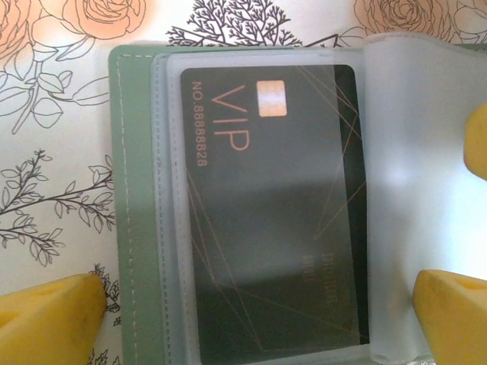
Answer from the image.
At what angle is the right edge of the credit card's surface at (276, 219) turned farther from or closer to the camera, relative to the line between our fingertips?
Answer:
7 degrees farther from the camera
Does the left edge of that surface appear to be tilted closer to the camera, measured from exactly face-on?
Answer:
Yes
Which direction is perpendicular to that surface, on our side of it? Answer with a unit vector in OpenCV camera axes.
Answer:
(0.07, -0.03, -1.00)
